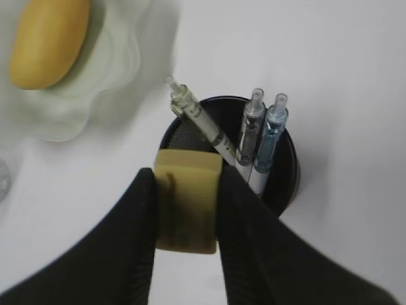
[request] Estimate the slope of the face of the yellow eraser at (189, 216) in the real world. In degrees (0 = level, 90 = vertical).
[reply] 35°
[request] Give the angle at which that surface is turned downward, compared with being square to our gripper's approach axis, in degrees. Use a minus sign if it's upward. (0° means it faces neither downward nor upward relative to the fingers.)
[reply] -4
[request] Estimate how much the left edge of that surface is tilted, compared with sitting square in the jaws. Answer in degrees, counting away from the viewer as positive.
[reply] 5
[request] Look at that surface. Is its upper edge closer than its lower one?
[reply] Yes
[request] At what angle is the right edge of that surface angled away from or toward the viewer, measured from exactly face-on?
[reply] Toward by 5°
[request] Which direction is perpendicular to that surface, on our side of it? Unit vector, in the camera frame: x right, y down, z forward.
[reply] x=-0.04, y=0.43, z=-0.90
